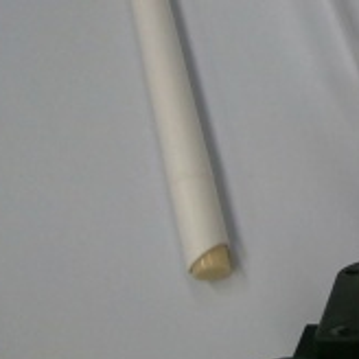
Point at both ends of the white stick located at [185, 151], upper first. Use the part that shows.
[151, 0] and [215, 280]

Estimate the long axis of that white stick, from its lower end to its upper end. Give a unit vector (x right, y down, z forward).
[-0.14, -0.81, 0.56]

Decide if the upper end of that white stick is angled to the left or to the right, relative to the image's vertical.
left

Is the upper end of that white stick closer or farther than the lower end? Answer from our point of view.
farther

